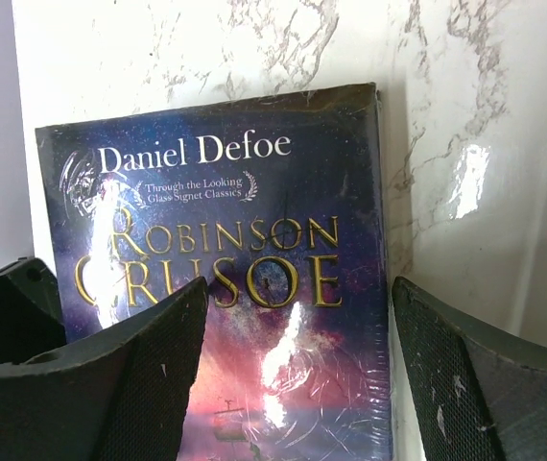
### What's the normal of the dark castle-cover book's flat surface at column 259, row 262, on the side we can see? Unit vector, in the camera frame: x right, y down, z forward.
x=-0.30, y=0.12, z=-0.94

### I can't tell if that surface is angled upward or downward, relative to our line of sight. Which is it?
Downward

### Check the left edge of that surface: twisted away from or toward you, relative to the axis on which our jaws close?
Away from me

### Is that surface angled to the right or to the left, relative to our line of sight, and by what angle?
To the left by 20°

